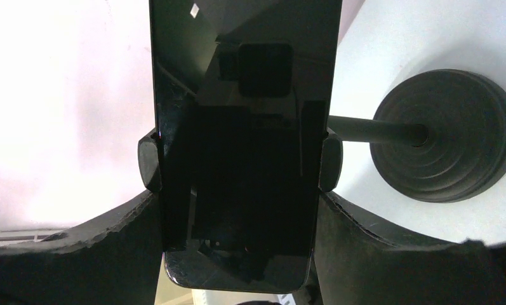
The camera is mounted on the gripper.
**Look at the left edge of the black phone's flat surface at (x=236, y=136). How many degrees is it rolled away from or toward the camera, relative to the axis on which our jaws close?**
0°.

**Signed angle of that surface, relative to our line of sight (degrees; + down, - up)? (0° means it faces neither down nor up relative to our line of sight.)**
12

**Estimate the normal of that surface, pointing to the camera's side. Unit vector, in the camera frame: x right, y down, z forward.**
(0.04, 0.26, -0.96)

